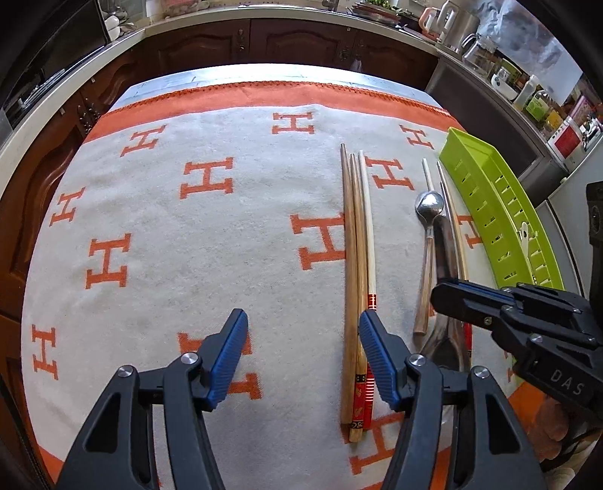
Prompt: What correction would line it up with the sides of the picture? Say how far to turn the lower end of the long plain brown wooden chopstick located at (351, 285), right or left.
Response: 0 degrees

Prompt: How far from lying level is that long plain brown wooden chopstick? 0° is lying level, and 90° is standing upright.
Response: 0 degrees

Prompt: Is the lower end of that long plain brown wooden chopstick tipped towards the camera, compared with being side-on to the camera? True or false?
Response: True

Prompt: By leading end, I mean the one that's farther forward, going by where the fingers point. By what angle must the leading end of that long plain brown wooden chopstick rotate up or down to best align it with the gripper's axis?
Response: Turn it down by 48 degrees

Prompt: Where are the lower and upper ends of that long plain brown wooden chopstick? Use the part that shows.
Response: (344, 426) and (344, 144)

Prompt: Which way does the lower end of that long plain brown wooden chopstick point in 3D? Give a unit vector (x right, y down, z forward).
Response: [-0.08, 0.87, -0.49]

